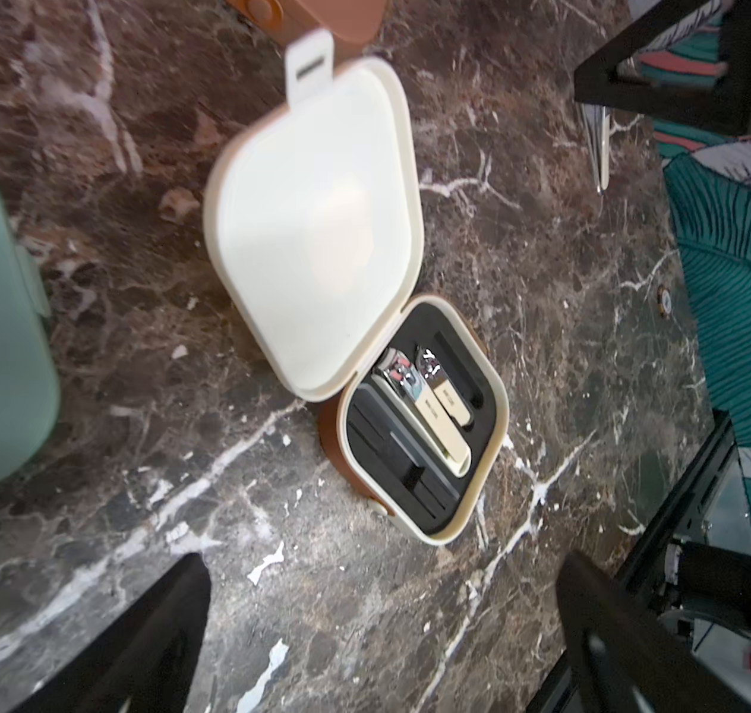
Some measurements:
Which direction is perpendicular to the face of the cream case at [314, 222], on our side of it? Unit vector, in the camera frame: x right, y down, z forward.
x=0.83, y=0.31, z=-0.47
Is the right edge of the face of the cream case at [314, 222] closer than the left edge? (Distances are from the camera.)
no
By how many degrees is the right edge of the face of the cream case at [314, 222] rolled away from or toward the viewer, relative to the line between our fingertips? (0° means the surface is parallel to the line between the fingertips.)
56 degrees away
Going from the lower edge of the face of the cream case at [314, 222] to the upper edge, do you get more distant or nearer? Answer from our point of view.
nearer
